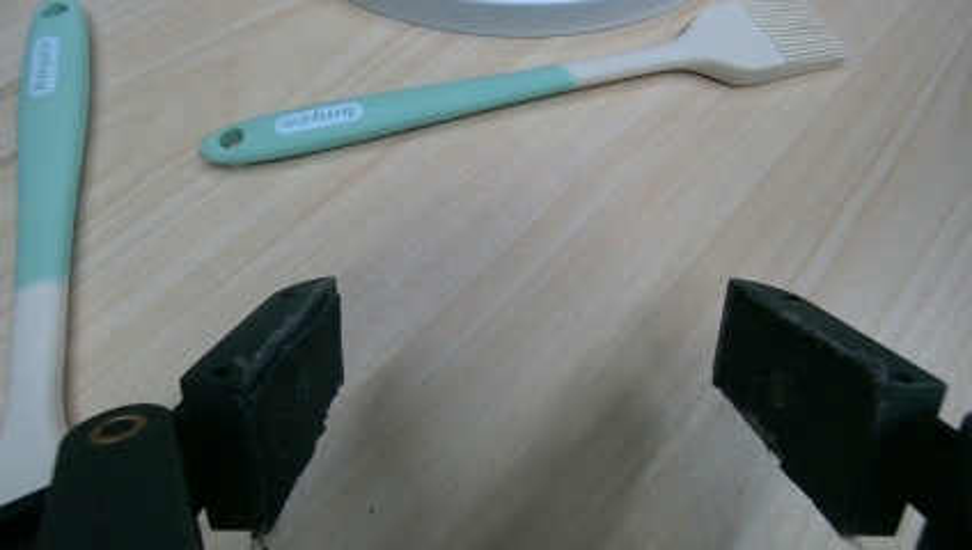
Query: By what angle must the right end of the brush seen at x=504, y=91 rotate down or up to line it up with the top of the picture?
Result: Turn it 11 degrees down.
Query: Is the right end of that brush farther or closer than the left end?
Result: Farther.
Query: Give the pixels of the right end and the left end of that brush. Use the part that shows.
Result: x=849, y=22 and x=200, y=153
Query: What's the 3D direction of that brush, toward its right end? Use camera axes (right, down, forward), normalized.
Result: (0.95, -0.25, 0.16)
